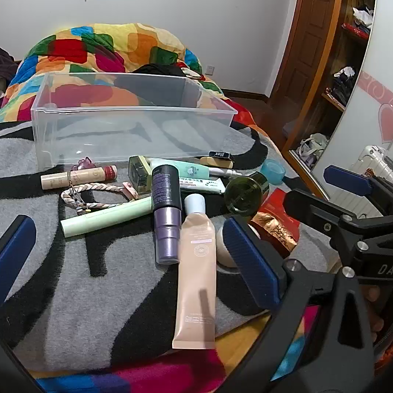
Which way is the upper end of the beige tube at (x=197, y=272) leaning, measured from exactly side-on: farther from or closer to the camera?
Farther
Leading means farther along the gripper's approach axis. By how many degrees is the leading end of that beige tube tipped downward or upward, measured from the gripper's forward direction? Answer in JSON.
{"direction": "up", "degrees": 21}
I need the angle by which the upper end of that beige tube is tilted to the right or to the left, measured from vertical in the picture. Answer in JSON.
{"direction": "right", "degrees": 1}
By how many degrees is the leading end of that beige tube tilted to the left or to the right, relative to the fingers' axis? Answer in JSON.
{"direction": "right", "degrees": 11}
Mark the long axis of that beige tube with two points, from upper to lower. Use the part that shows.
(x=196, y=194) and (x=192, y=349)
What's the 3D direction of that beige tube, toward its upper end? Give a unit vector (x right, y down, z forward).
(-0.04, -0.73, 0.68)
